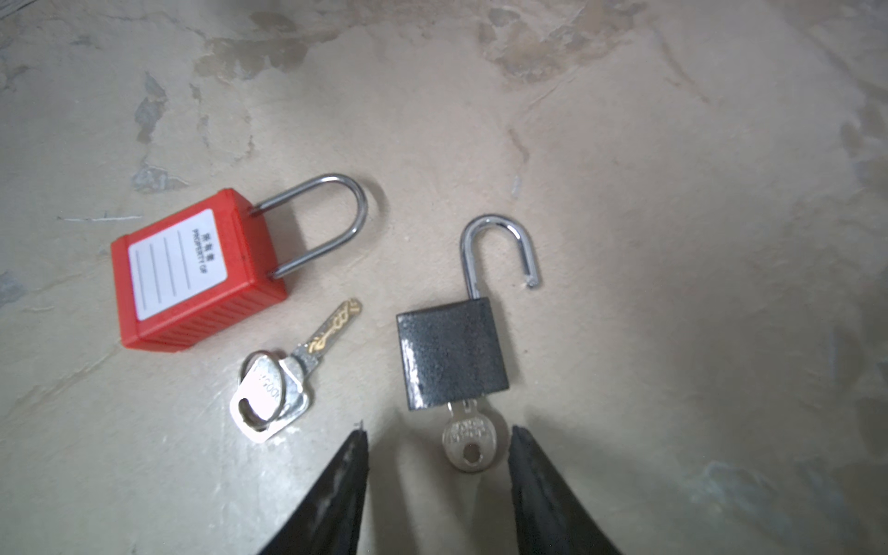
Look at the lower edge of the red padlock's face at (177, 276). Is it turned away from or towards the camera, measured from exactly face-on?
towards
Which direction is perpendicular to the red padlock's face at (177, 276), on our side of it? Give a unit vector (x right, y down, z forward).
x=-0.06, y=-0.29, z=-0.95
